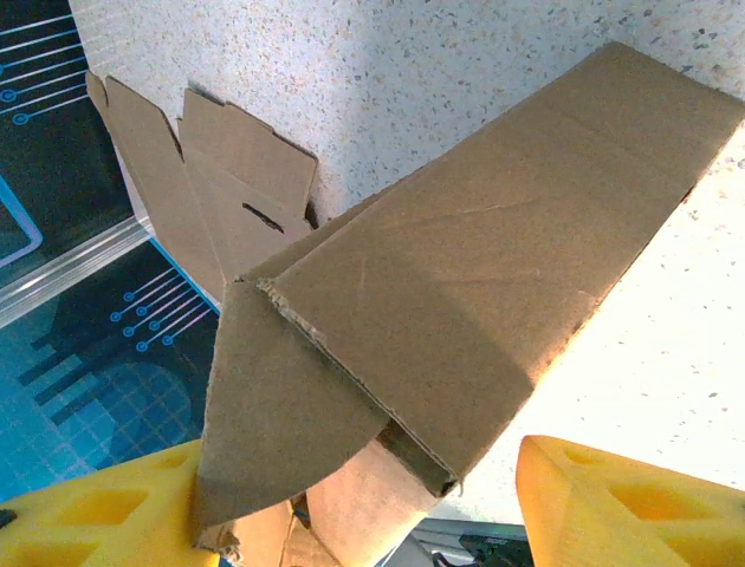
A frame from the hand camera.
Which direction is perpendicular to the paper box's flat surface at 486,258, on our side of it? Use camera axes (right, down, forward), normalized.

[0.14, -0.54, -0.83]

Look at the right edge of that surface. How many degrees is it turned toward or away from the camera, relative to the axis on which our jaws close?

8° away

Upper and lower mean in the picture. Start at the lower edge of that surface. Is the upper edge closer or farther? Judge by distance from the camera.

farther

